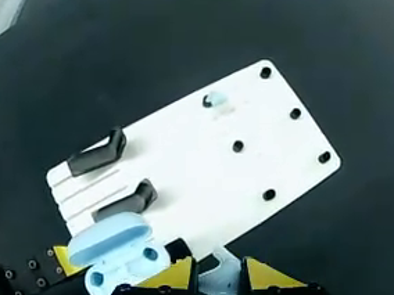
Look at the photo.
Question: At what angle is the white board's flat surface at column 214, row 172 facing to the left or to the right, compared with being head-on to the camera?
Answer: Right by 5°

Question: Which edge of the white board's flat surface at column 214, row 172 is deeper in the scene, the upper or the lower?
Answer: Upper

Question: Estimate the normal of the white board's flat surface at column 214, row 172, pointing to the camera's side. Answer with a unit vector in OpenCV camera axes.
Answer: [0.03, -0.29, -0.96]

